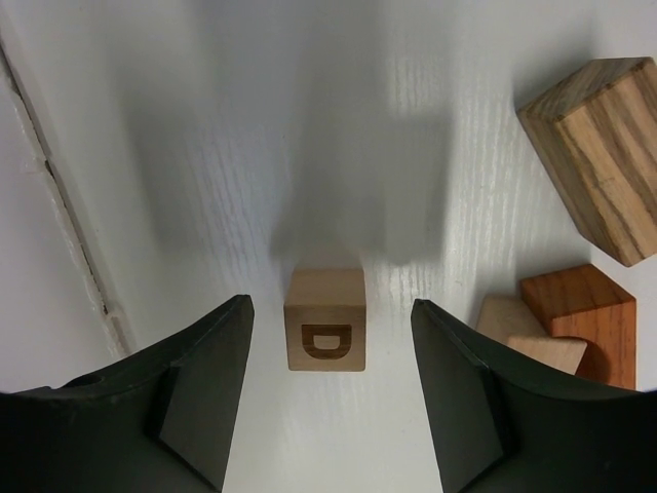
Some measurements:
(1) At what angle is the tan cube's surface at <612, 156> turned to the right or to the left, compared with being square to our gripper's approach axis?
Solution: Left by 2 deg
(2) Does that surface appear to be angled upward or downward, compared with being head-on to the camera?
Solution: Down
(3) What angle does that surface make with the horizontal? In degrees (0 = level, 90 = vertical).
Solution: 0 deg
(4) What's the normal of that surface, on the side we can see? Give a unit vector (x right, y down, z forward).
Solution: [-0.04, 0.40, -0.92]
